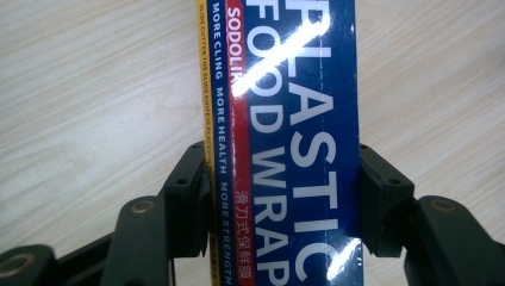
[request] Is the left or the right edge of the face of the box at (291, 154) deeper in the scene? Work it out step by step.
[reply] Normal (right, down, forward): [0.17, -0.02, -0.98]
Result: right
